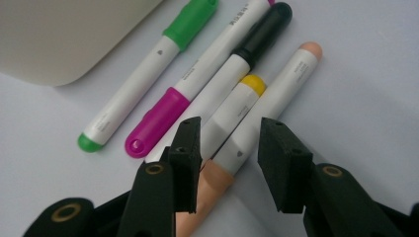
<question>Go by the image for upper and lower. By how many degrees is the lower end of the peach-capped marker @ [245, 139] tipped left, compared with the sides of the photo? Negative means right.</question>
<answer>35</answer>
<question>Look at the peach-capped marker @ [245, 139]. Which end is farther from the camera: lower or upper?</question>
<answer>The upper end</answer>
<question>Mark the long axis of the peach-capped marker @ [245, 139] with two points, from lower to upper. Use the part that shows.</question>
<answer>[176, 235] and [314, 42]</answer>
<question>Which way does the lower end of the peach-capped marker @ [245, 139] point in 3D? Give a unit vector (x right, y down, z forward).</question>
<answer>(-0.59, 0.80, -0.13)</answer>
